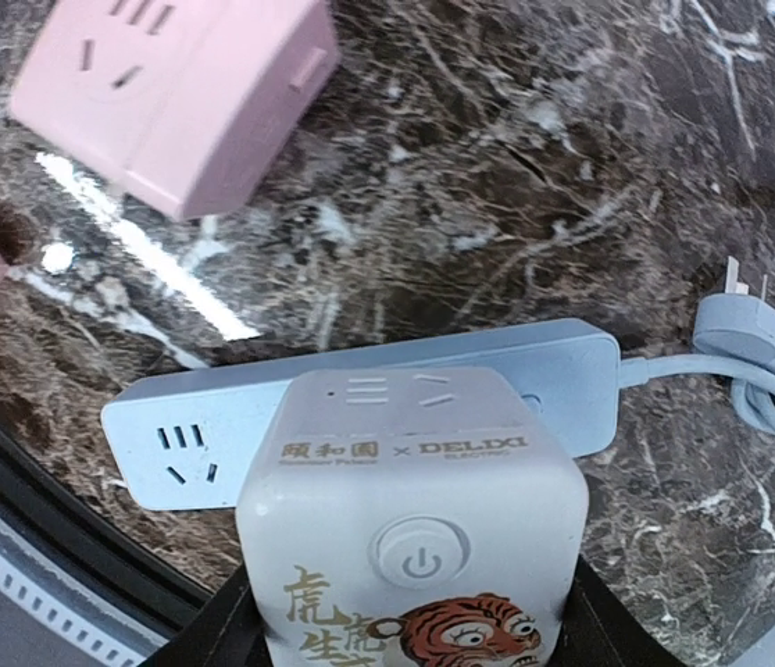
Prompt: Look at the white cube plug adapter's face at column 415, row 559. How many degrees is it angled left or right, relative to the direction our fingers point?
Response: 7 degrees right

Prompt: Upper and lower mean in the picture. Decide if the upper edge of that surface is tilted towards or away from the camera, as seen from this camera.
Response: Towards

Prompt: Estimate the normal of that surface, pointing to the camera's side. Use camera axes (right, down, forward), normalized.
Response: (0.05, 0.21, -0.98)

